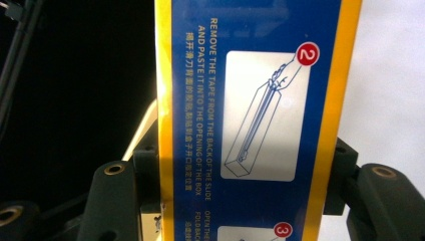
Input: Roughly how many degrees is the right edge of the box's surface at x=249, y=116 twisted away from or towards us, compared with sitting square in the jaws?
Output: 3° towards
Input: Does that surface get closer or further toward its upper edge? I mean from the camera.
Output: Closer
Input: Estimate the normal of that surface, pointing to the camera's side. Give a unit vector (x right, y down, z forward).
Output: [-0.04, 0.23, -0.97]
